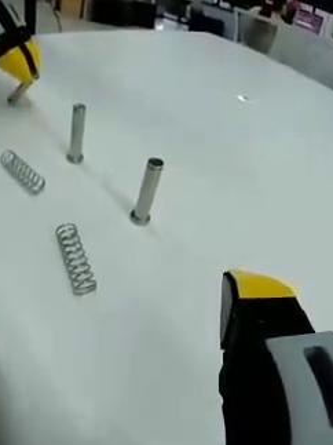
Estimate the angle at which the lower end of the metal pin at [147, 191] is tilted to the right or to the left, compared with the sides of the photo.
16° left
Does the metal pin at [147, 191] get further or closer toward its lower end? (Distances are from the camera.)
Further
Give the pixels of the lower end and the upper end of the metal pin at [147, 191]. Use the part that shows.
[137, 225] and [157, 158]
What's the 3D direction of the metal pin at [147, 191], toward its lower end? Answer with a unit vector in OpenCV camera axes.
[-0.26, 0.67, 0.70]
